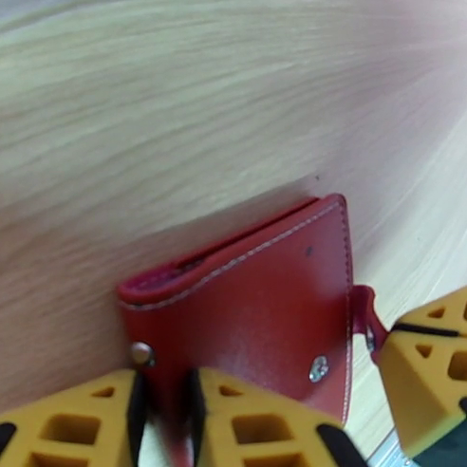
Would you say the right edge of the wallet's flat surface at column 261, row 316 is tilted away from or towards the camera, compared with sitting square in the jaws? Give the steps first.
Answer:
Normal (right, down, forward): x=0.64, y=0.08, z=-0.76
Line between the fingertips: x=0.98, y=-0.01, z=0.20
Result: Away from the camera
